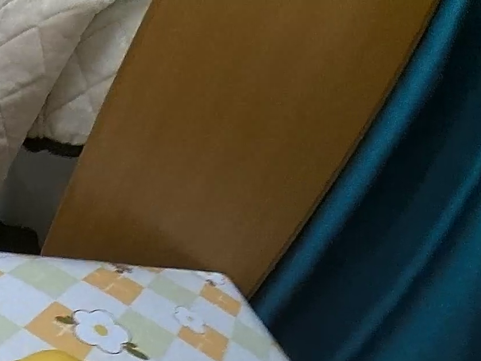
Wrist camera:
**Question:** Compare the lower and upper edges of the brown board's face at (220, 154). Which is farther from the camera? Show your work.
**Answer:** Normal (right, down, forward): x=0.18, y=0.30, z=-0.94
Result: The lower edge

